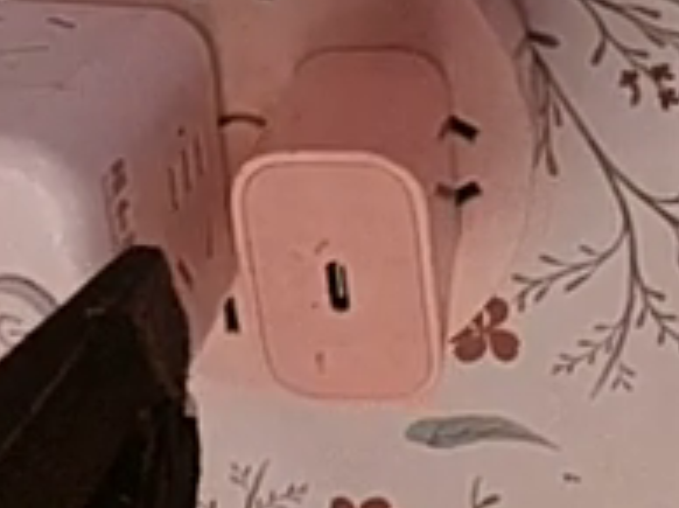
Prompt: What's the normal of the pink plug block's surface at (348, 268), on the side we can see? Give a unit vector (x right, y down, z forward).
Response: x=-0.19, y=0.53, z=-0.83

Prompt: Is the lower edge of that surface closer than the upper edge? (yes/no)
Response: No

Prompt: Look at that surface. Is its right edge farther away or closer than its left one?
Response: Closer

